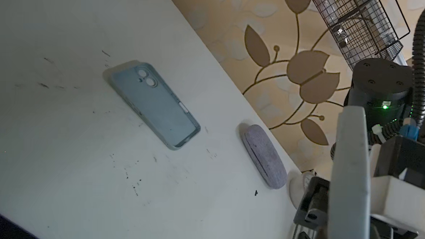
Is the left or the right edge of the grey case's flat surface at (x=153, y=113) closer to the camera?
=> The left edge.
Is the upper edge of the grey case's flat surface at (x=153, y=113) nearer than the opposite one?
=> No.
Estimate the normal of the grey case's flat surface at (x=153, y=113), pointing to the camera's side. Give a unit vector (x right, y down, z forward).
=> (0.62, -0.41, -0.67)
